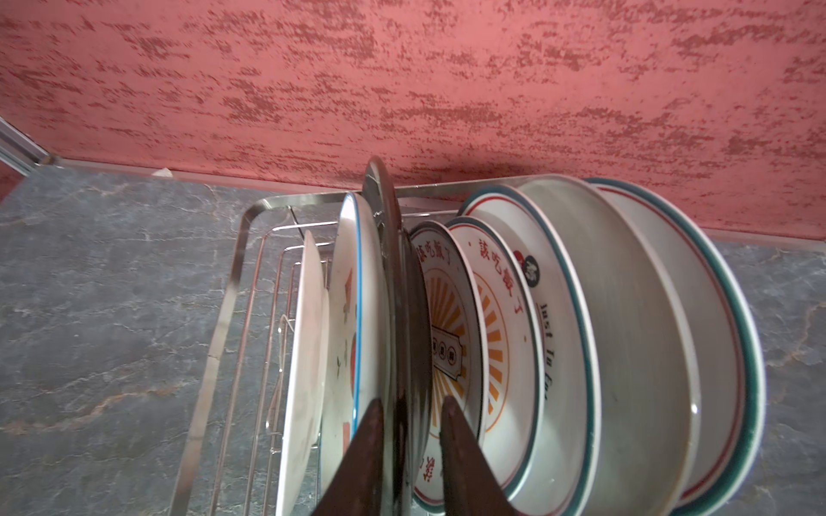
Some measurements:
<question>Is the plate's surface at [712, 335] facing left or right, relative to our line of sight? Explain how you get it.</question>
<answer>Normal (right, down, forward): [-0.96, -0.03, -0.26]
Result: Left.</answer>
